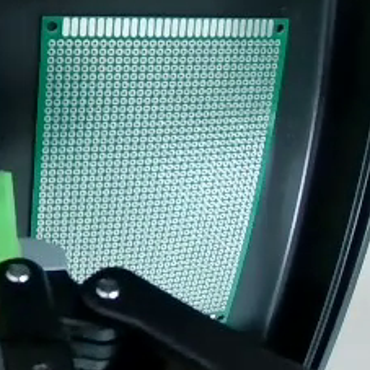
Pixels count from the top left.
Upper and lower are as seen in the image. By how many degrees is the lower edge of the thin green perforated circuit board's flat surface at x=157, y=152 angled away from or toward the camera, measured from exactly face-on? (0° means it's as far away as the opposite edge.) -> 27° away
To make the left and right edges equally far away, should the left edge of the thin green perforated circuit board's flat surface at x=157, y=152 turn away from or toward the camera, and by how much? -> turn it 21° away from the camera
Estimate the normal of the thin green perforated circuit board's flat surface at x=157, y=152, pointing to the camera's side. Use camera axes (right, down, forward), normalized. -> (0.36, 0.48, -0.80)
